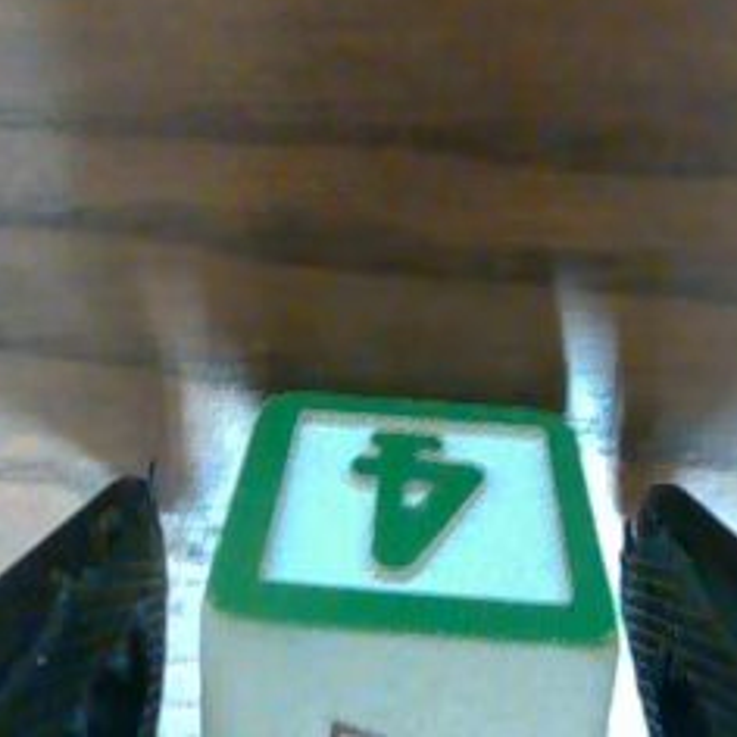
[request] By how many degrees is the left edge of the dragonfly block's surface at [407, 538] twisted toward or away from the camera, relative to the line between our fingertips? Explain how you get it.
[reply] Normal (right, down, forward): (0.01, -0.82, -0.58)
Line between the fingertips: (1.00, 0.01, -0.02)
Result: 1° toward.
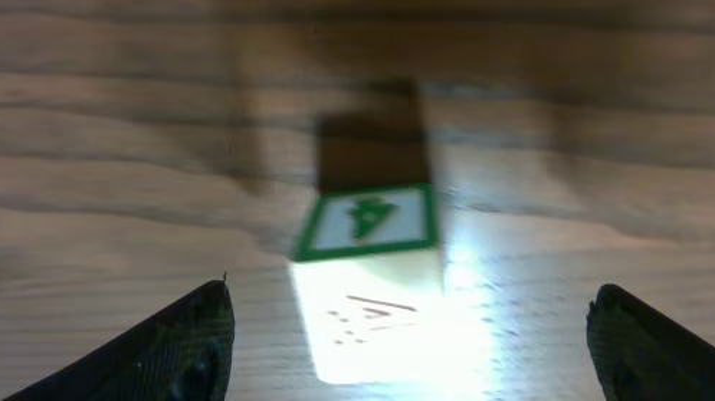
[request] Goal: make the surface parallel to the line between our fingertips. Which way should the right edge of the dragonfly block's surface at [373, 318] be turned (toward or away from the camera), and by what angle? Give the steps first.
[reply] Normal (right, down, forward): (-0.13, 0.44, -0.89)
Line between the fingertips: (0.99, 0.02, -0.11)
Result: Turn it 1° away from the camera.
